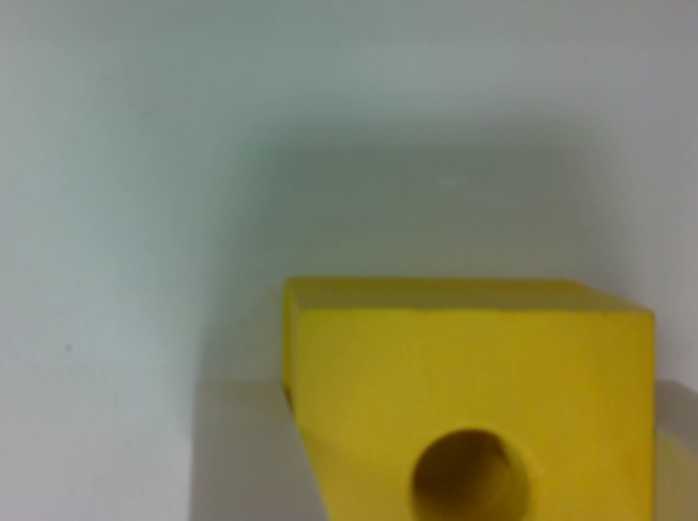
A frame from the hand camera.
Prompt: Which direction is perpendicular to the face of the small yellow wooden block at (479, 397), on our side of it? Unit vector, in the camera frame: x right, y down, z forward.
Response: (0.11, 0.14, -0.98)

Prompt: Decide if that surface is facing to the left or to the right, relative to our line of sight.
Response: Right

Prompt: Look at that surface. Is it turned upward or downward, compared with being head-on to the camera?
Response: Down

